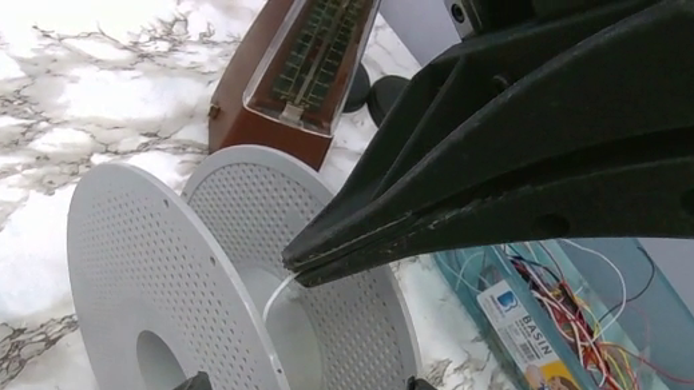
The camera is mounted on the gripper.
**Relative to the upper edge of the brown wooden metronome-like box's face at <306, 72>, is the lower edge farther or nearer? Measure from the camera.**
farther

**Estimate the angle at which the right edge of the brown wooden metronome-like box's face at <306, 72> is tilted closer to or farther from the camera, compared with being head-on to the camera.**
11° farther

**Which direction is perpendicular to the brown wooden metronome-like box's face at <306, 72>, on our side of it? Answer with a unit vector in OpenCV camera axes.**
(0.23, 0.61, -0.76)

